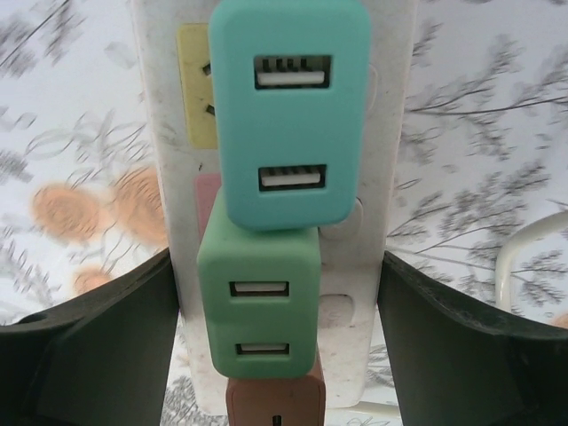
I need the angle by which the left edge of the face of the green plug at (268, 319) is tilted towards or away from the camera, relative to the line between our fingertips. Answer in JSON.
{"direction": "towards", "degrees": 1}
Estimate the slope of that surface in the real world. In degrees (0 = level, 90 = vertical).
2°
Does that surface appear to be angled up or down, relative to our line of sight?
down
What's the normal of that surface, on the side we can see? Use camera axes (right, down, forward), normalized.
(0.01, 0.41, -0.91)
